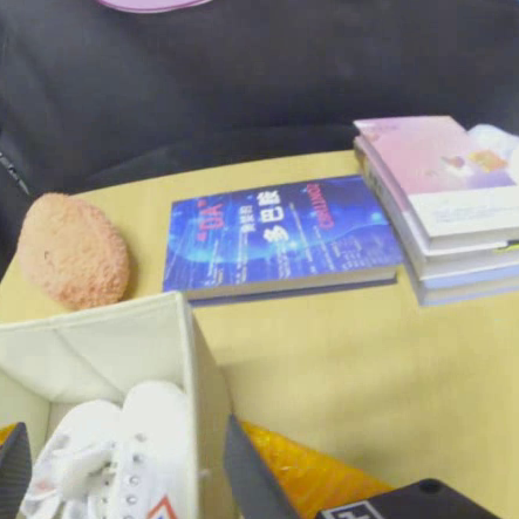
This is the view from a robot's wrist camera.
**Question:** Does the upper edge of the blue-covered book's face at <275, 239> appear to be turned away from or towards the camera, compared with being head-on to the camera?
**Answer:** away

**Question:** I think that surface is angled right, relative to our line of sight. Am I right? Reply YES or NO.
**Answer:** NO

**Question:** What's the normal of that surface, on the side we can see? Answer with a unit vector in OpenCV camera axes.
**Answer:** [-0.13, -0.66, -0.74]

